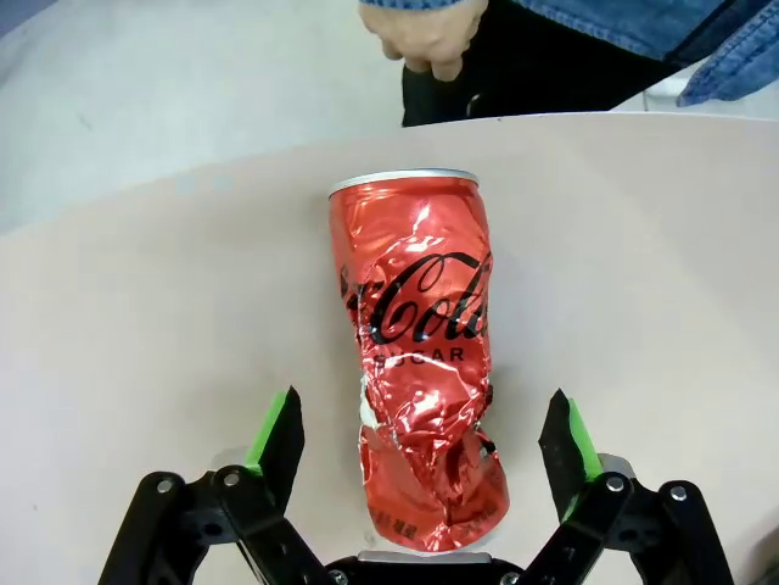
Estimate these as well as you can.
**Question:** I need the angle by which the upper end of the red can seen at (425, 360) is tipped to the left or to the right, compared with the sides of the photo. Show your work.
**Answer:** Ends: upper (409, 169); lower (438, 551)
Result: To the left by 4°

